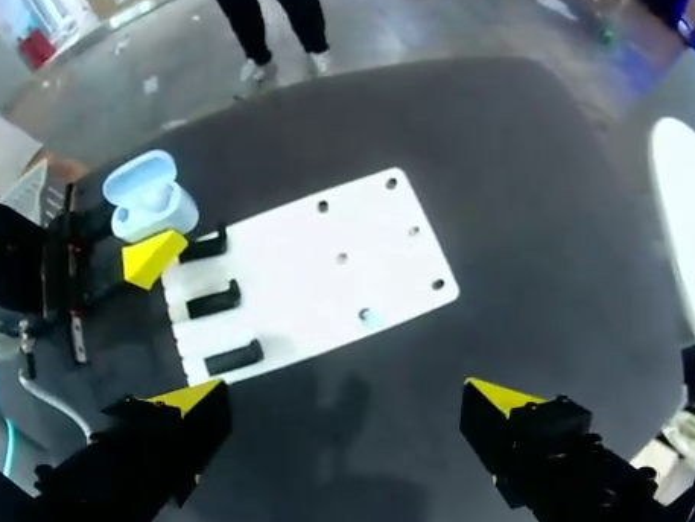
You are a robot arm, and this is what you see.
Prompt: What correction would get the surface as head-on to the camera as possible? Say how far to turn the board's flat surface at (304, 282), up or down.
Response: turn it 11 degrees down

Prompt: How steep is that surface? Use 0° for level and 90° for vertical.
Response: 1 degree

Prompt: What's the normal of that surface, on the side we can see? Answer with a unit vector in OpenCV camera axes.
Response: (-0.01, -0.25, -0.97)

